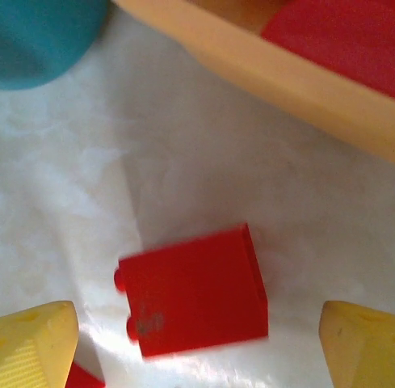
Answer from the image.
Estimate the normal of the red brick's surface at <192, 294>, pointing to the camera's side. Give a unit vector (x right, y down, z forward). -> (-0.19, -0.02, -0.98)
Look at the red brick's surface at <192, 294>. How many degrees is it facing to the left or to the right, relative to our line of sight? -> Left by 12 deg
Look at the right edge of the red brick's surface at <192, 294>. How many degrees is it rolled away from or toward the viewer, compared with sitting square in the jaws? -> Toward by 11 deg
